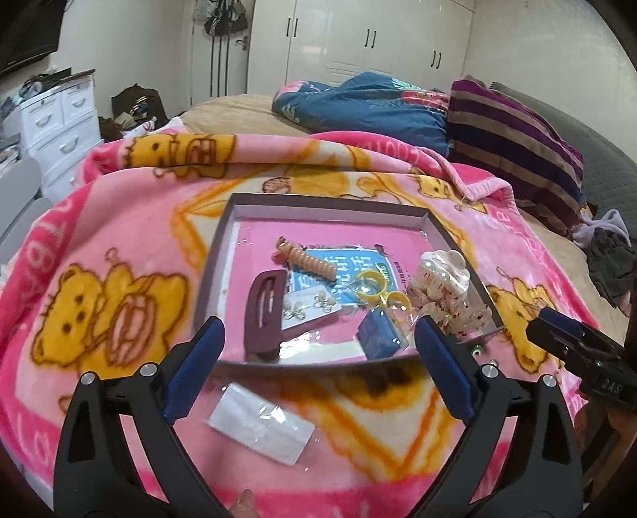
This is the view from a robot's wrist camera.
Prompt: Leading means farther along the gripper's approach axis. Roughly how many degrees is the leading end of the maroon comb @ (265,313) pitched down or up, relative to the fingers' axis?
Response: Up by 23 deg

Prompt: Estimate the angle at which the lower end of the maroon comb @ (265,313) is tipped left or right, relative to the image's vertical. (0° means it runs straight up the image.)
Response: Left by 7 deg

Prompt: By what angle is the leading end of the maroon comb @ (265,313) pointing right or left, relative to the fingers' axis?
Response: Left by 3 deg

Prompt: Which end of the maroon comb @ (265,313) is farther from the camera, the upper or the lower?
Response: The upper end

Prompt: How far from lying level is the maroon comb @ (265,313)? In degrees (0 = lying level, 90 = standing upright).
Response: 7 deg

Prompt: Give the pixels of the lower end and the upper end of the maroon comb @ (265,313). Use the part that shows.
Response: (260,359) and (271,267)

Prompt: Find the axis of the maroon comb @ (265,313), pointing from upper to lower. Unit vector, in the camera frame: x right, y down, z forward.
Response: (0.05, 0.63, -0.77)

